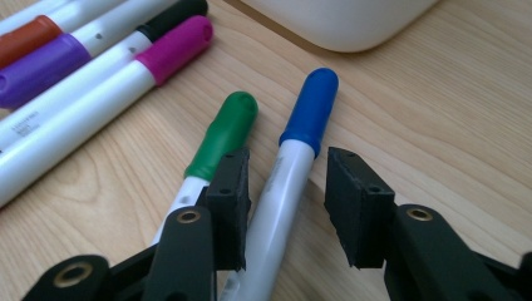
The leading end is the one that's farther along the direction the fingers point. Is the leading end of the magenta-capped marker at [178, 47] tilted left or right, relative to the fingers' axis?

right

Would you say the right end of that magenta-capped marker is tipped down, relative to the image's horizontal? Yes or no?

no

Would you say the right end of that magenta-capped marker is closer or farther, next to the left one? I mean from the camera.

farther

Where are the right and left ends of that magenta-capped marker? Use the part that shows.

[210, 22] and [146, 72]

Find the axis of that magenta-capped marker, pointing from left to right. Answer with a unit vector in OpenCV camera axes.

[0.56, -0.71, 0.43]

